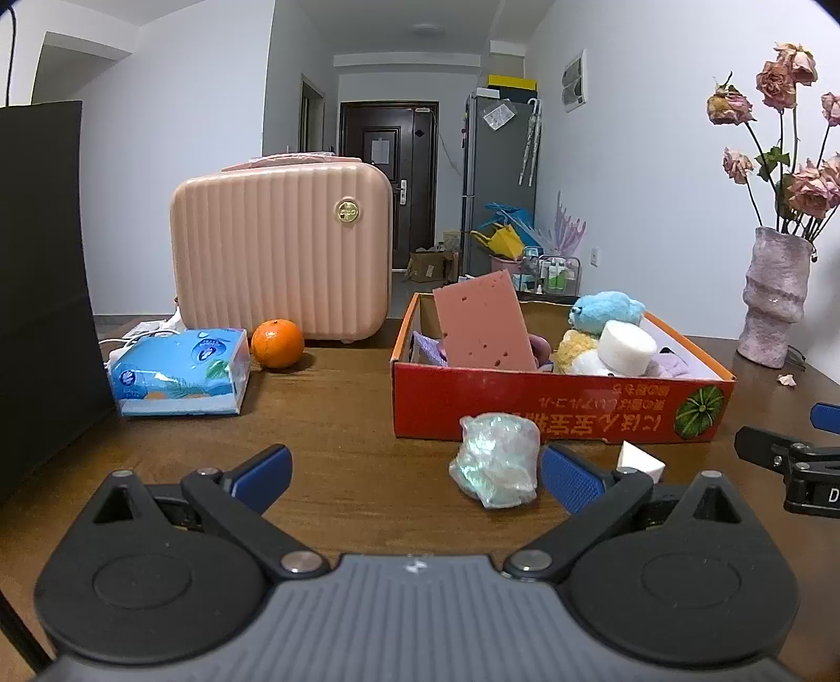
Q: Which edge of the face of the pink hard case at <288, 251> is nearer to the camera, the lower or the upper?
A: Upper.
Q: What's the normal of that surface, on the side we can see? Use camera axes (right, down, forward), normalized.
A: x=0.02, y=0.36, z=-0.93
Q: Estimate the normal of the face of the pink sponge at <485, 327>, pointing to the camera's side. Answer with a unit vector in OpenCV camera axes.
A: x=-0.31, y=-0.35, z=-0.89
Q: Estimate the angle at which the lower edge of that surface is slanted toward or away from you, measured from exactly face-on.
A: Toward by 23 deg.
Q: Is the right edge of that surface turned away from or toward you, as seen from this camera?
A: Toward.
